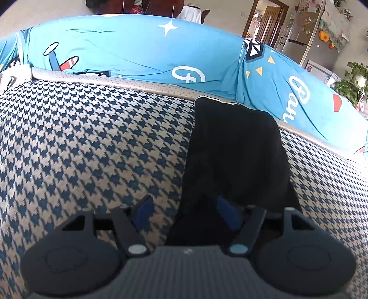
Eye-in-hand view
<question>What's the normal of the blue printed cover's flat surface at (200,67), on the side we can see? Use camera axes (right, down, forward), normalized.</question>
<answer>(-0.03, 0.39, -0.92)</answer>
